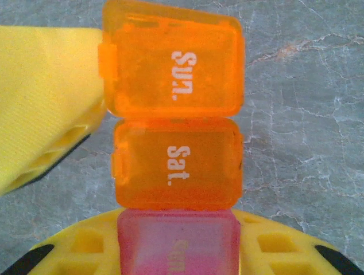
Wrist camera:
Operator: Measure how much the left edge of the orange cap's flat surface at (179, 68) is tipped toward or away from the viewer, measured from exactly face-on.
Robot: 0°
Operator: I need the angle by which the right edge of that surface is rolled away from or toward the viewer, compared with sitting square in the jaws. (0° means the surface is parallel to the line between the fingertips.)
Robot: 0°
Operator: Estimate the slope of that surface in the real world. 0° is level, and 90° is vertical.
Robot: 27°
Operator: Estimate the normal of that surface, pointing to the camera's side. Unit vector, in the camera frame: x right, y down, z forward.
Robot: [0.00, 0.09, -1.00]
